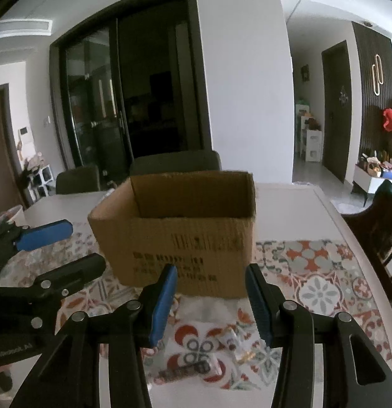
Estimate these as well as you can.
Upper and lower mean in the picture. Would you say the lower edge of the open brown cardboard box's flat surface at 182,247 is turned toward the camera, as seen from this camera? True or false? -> False
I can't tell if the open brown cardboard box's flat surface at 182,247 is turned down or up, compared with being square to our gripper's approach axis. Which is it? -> Down
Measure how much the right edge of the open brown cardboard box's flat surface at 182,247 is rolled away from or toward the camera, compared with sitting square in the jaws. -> Toward the camera by 9°
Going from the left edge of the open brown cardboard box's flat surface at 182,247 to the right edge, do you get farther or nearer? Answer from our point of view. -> Nearer
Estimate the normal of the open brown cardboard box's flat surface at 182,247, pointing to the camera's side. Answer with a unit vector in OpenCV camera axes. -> [-0.22, 0.50, -0.83]
